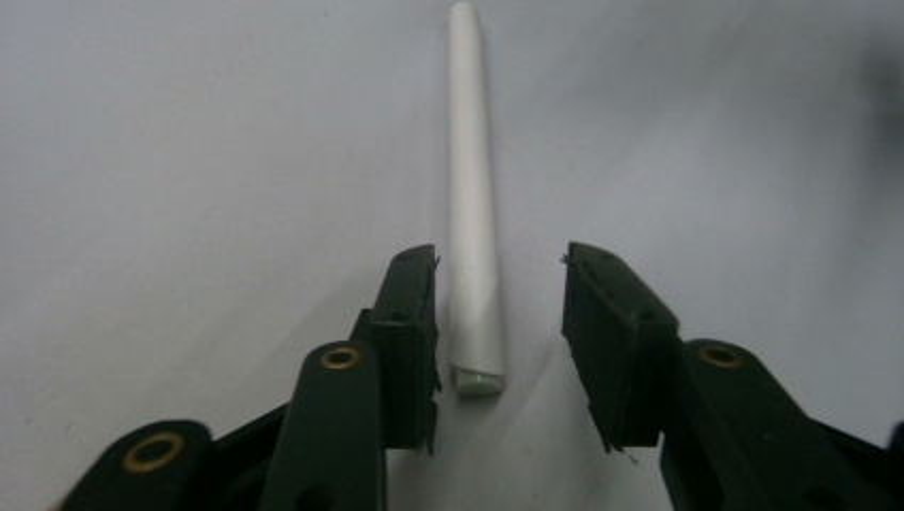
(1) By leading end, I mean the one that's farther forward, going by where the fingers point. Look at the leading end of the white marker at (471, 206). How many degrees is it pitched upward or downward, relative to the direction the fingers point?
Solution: 41 degrees upward
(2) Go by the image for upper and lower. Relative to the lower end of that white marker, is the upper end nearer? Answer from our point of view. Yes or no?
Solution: no
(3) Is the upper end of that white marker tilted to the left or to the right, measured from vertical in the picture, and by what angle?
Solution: 2 degrees to the left
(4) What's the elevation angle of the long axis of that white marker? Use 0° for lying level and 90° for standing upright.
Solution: 0 degrees
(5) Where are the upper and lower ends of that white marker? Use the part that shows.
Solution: (462, 2) and (479, 393)
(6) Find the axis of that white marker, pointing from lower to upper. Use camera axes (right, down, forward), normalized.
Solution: [-0.01, -0.86, 0.52]
